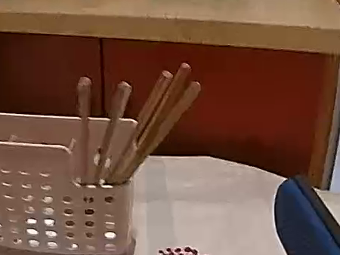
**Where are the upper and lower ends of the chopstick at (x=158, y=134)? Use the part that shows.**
(x=199, y=82) and (x=116, y=185)

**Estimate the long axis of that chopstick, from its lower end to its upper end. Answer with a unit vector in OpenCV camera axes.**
(0.52, -0.64, -0.56)

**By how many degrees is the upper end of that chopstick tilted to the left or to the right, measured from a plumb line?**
Right by 31 degrees.

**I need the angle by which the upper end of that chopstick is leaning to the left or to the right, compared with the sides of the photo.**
Right by 39 degrees.

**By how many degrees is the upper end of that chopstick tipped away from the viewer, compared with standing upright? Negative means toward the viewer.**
-18

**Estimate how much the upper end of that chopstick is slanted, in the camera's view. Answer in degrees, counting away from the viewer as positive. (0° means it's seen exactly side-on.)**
-37

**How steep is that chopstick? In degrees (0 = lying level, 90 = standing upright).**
55 degrees.

